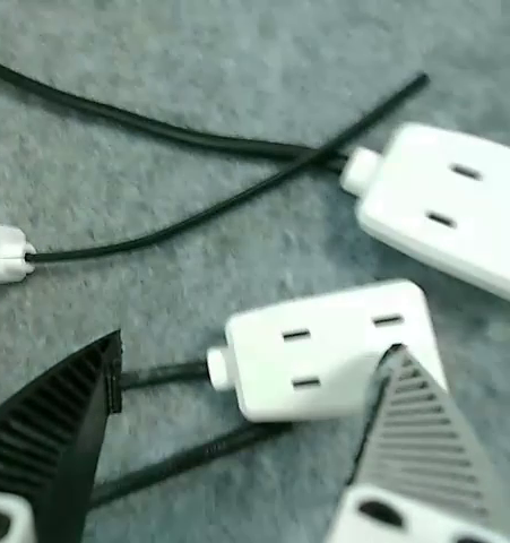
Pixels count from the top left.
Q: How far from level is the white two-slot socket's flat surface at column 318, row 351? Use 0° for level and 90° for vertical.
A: 2 deg
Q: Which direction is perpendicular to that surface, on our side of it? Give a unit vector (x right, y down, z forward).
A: x=-0.16, y=-0.05, z=-0.99
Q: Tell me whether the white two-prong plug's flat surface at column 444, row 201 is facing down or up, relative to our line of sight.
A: up
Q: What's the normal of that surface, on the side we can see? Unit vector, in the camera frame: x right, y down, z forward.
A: x=-0.25, y=-0.08, z=-0.96
